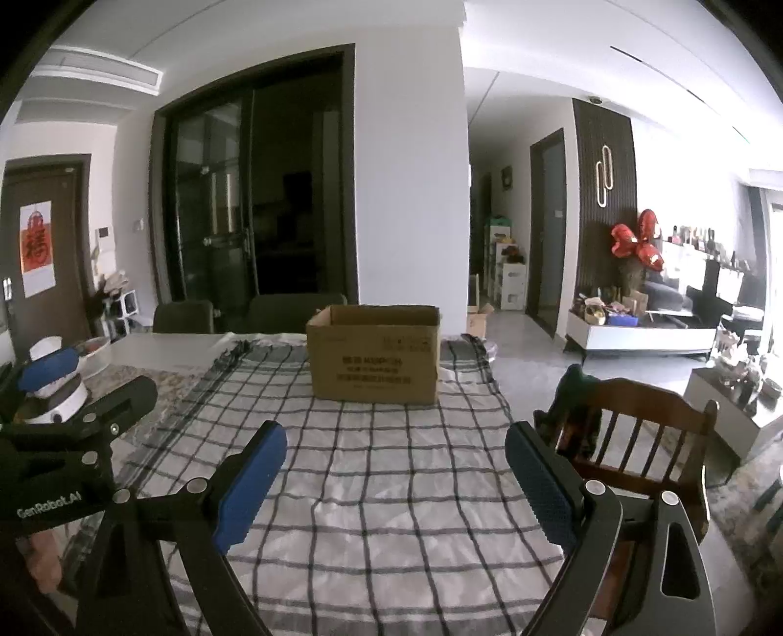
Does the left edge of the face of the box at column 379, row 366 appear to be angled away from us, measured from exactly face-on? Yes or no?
Yes
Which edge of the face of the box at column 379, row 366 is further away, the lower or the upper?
The lower edge
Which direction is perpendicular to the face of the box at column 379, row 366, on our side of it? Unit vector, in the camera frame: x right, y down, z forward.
(-0.13, 0.29, -0.95)
